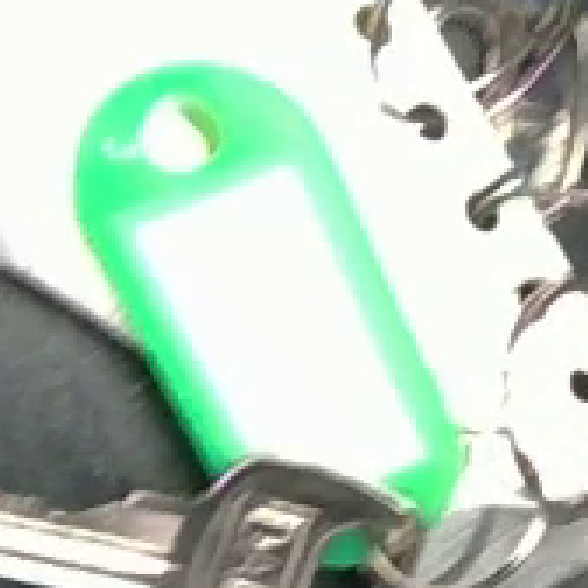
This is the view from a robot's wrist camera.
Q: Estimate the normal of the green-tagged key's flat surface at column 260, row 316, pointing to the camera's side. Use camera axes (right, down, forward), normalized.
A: x=-0.04, y=0.11, z=-0.99
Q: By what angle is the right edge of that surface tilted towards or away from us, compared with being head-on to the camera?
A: 3° towards us
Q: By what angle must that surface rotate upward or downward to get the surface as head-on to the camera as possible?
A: Turn it 7° upward
